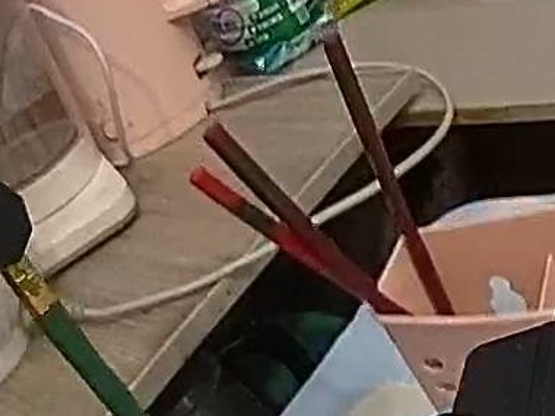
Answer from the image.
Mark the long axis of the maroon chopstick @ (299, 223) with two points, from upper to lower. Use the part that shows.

(206, 124) and (396, 319)

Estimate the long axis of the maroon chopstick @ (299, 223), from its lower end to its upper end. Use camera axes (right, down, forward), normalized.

[-0.66, -0.66, -0.36]

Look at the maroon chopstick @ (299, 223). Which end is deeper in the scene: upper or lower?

Lower.

